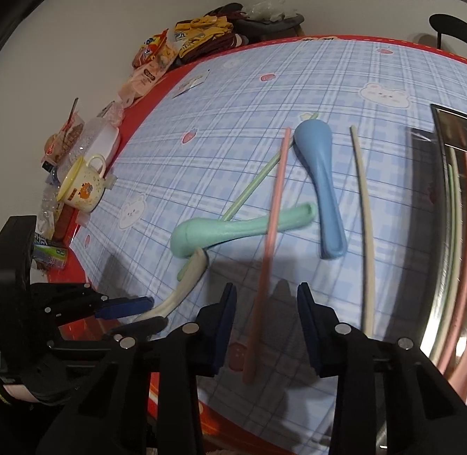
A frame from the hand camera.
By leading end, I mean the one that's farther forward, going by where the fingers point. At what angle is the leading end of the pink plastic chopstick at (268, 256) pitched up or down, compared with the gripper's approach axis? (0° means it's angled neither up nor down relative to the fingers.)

57 deg up

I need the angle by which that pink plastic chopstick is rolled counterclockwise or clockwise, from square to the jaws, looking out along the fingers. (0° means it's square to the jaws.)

11 deg clockwise

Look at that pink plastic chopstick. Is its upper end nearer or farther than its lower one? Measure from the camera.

farther

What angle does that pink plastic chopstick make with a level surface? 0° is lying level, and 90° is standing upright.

1 deg

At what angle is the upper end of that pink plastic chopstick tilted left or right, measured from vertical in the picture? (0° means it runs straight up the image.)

9 deg right

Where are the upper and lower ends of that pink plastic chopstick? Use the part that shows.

(287, 127) and (246, 383)

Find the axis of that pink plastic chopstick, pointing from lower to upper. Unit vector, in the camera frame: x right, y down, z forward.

x=0.20, y=-0.93, z=0.31

